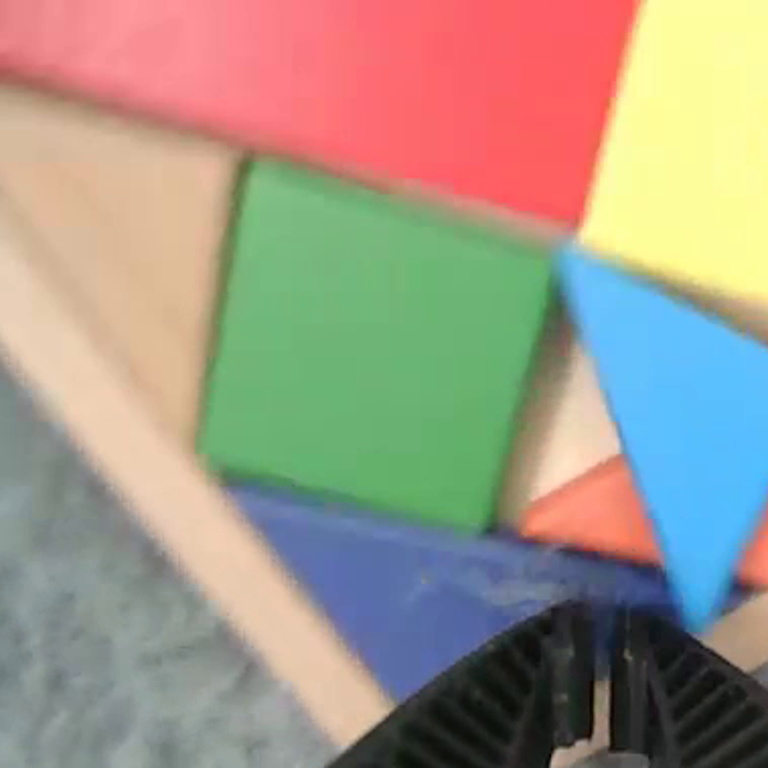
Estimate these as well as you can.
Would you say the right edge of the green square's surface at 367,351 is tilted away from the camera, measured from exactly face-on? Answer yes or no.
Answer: no
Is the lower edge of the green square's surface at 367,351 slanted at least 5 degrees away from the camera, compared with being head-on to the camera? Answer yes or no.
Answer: yes
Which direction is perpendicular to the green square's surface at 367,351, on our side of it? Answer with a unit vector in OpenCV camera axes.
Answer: x=-0.22, y=0.26, z=-0.94
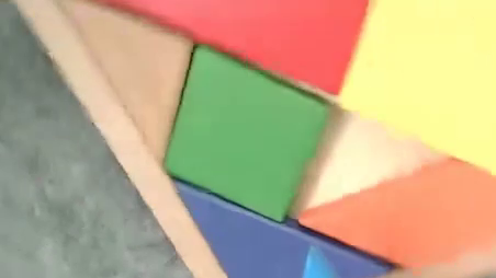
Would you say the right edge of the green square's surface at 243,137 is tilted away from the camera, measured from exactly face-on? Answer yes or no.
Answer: no
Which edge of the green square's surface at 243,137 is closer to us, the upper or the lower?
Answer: the upper edge
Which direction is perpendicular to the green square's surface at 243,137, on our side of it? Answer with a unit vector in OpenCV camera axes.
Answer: x=-0.28, y=0.26, z=-0.93
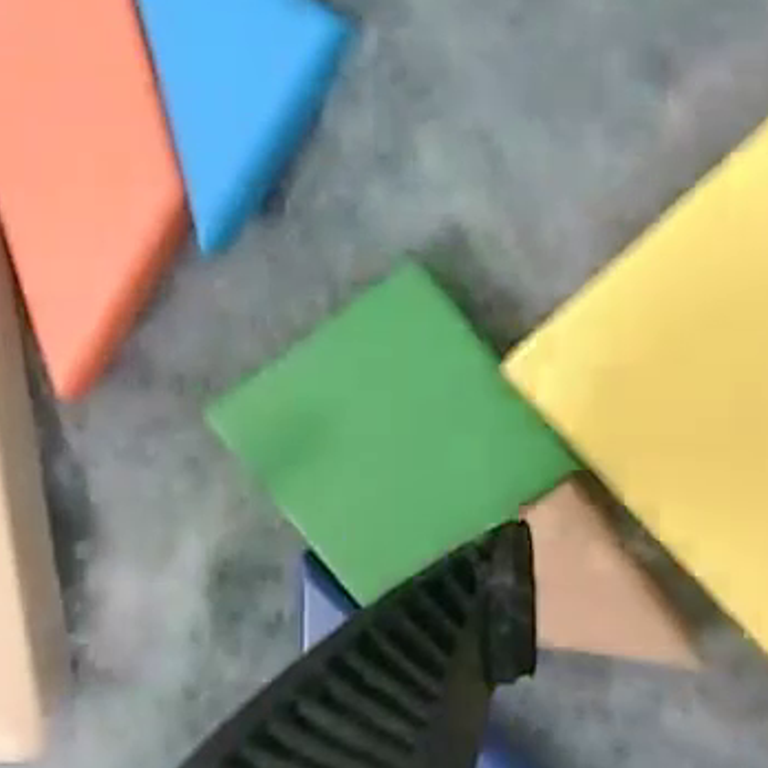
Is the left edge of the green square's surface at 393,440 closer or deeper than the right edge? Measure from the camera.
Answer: deeper
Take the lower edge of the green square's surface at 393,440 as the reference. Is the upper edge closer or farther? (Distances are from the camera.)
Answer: closer
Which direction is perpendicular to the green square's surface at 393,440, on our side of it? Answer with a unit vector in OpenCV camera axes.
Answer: x=-0.19, y=0.17, z=-0.97
